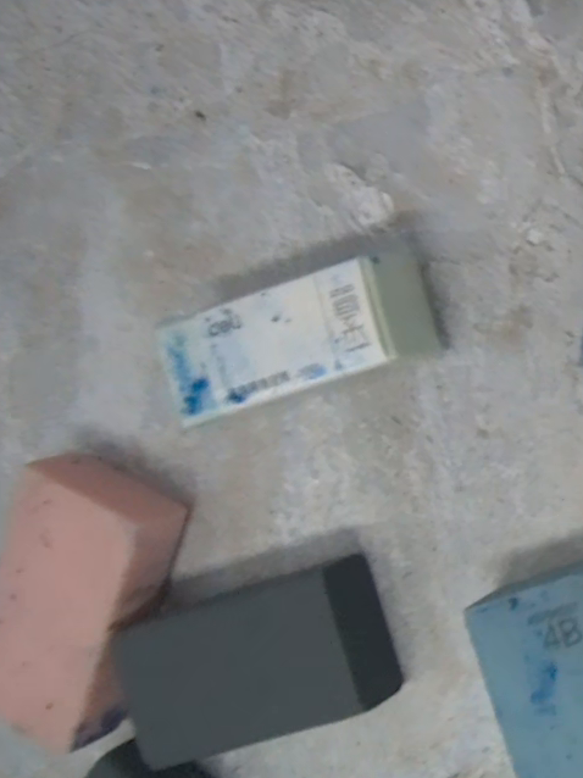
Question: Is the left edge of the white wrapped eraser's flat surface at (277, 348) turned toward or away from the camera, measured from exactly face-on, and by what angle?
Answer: Away from the camera by 47 deg

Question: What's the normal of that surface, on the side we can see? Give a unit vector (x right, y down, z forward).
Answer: (-0.72, 0.14, -0.68)

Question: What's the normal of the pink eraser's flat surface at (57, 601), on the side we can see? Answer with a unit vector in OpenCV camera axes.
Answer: (-0.70, 0.15, -0.70)

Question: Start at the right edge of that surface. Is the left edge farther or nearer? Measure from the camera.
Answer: Farther

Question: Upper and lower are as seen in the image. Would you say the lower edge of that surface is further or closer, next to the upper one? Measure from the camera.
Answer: Further

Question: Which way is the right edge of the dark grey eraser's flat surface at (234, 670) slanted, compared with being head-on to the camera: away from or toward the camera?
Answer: Toward the camera

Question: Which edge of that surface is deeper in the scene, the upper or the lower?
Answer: The lower edge

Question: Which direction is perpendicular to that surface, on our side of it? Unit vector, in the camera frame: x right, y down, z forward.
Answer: (-0.71, 0.14, -0.69)

